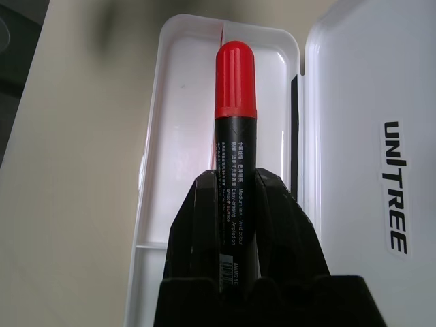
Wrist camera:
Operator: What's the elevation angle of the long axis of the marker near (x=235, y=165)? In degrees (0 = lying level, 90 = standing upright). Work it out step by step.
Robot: Ends: lower (x=236, y=291); upper (x=234, y=41)
Axis, upper to lower (right, down, forward): [0.00, 0.99, -0.12]
Up: [0.11, -0.19, -0.97]
Result: 4°
